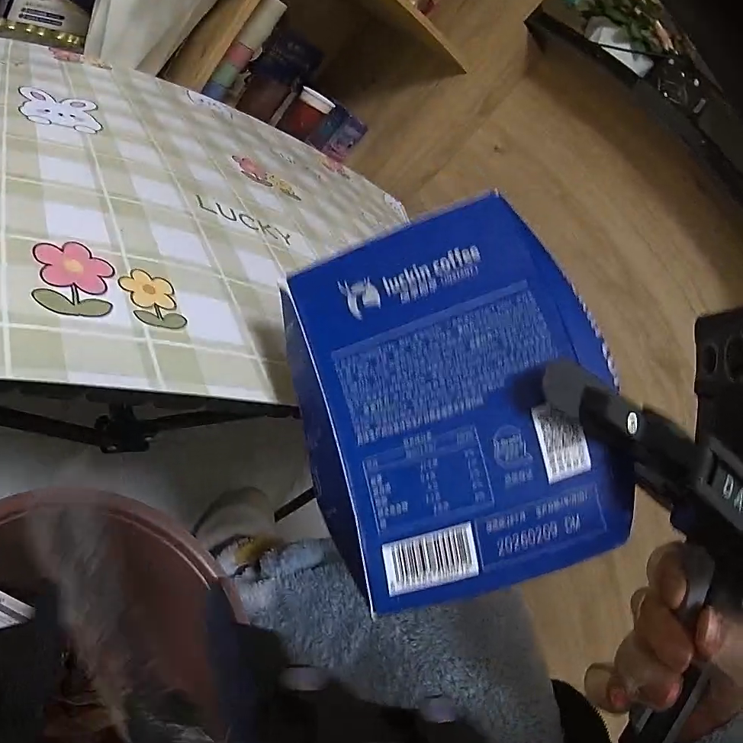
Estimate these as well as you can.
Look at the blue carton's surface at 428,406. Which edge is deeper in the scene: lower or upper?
Upper
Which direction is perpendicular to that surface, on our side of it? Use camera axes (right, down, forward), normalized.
x=-0.12, y=-0.22, z=-0.97
